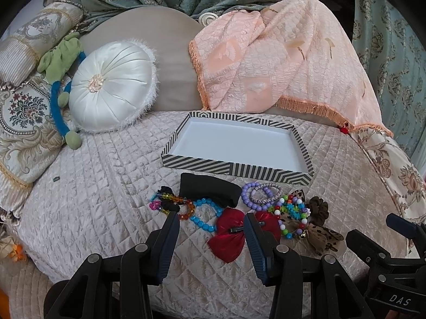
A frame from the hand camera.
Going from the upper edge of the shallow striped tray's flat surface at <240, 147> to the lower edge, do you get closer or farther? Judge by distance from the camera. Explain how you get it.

Normal (right, down, forward): [0.02, -0.77, -0.63]
Result: Closer.

